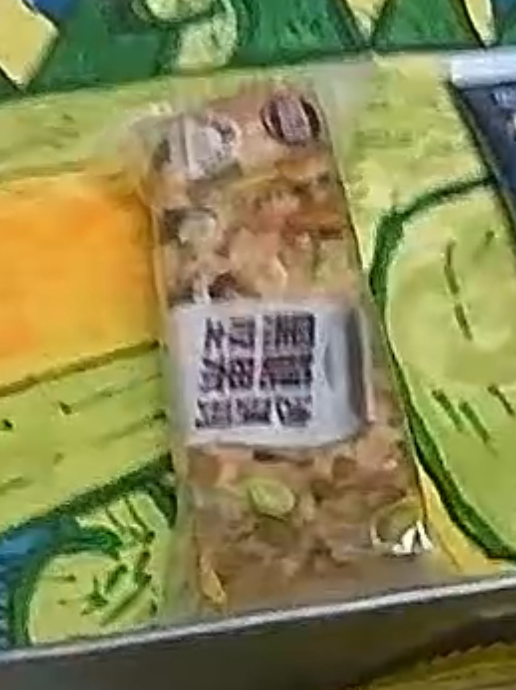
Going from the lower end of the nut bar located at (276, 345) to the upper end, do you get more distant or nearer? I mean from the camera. more distant
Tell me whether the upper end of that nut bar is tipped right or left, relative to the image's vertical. left
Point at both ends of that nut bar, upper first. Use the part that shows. (227, 92) and (327, 599)
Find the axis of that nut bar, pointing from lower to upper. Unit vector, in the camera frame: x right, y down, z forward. (-0.12, -0.67, 0.74)
